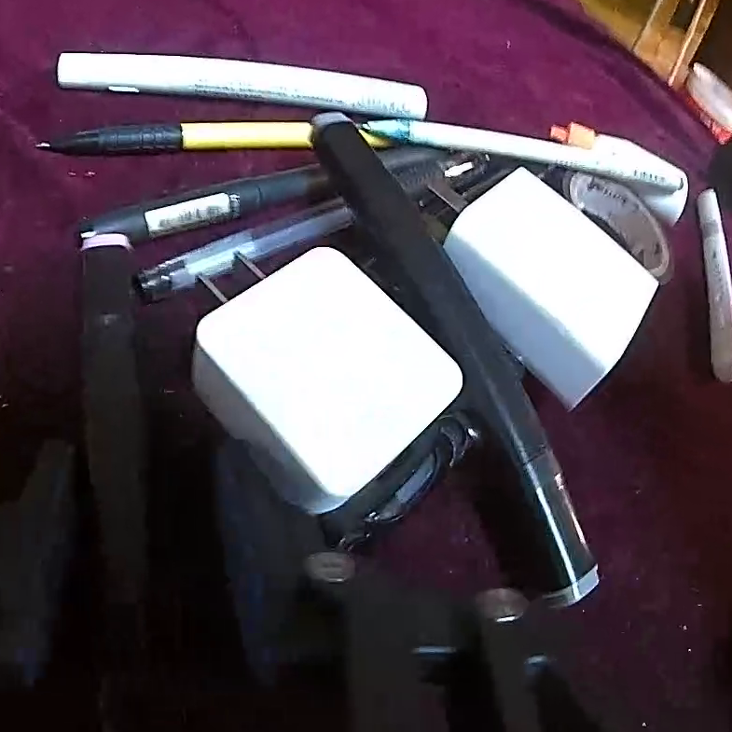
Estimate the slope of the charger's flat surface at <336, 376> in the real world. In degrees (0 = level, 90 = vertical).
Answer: 2 degrees
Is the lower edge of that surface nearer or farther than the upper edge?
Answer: nearer
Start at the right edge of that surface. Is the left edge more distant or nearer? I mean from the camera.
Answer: nearer
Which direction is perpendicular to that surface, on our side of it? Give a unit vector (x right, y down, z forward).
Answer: (0.30, -0.48, -0.83)
